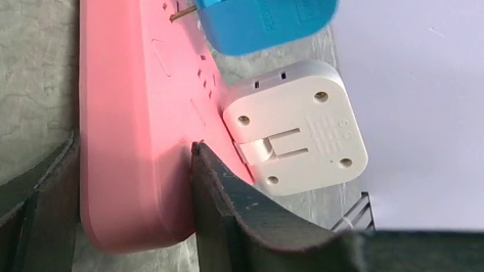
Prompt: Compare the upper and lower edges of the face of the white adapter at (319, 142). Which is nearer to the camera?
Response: The upper edge.

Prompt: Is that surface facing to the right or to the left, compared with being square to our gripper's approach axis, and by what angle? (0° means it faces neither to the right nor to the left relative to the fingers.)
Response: To the left by 15°.

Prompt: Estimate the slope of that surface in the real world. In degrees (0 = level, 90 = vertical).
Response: 82°.

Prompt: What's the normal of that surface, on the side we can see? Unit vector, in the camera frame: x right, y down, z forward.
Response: [-0.10, 0.63, -0.77]

